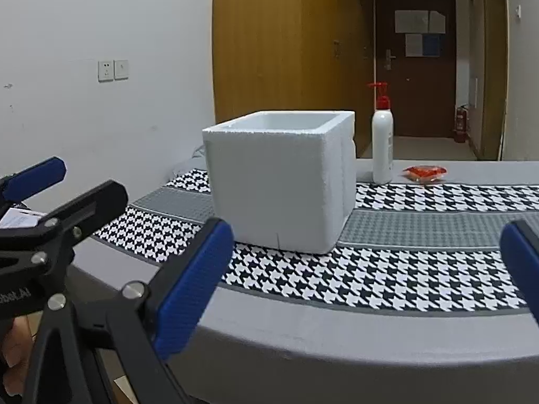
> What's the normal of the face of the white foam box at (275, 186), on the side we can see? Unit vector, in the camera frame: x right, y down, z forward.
(-0.42, 0.40, -0.81)
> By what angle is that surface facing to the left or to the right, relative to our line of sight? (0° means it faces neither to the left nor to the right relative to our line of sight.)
left by 26°
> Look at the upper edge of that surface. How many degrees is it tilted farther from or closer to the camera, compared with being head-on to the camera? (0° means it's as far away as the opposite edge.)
closer by 23°
